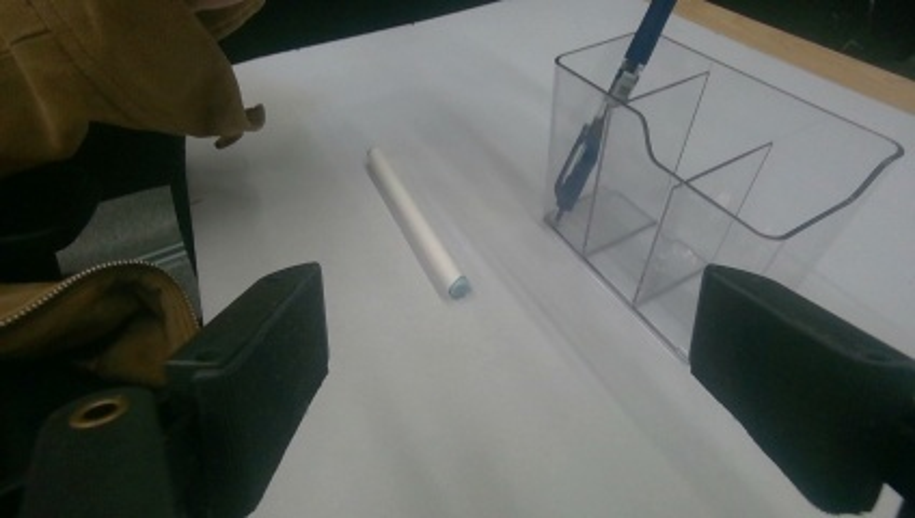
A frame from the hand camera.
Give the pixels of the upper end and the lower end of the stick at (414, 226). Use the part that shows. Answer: (368, 151) and (459, 300)
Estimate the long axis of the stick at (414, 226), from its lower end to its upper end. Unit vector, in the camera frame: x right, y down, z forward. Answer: (-0.43, -0.64, 0.63)
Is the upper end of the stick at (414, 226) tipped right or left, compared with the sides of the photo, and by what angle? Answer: 32° left
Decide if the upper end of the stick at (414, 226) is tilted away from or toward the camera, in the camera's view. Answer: away
